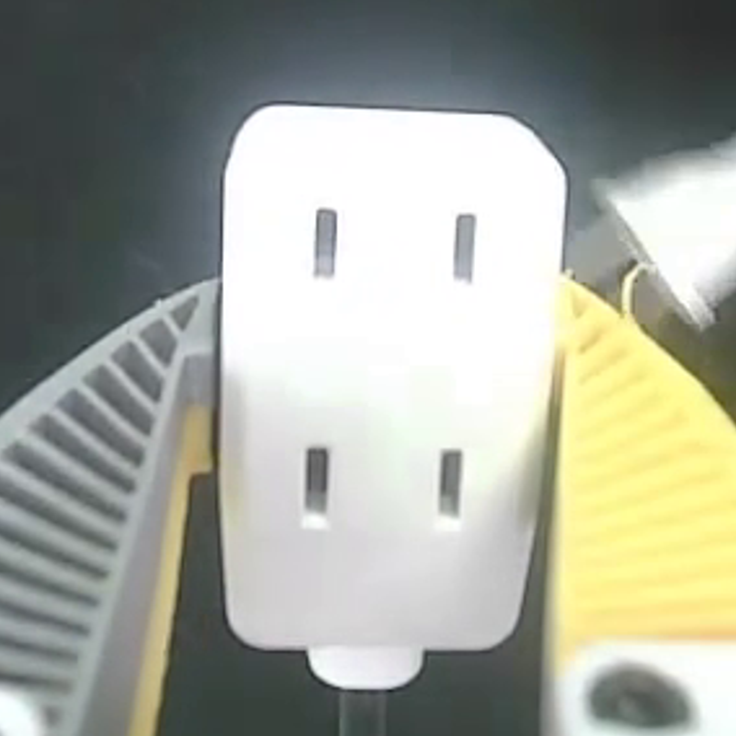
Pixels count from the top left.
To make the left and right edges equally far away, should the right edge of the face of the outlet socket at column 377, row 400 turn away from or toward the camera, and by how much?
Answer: Turn it away from the camera by 2°.
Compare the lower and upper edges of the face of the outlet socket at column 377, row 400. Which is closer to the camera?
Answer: The upper edge.
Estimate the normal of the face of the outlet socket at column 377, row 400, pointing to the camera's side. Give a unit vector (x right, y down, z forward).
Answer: x=-0.04, y=0.35, z=-0.94
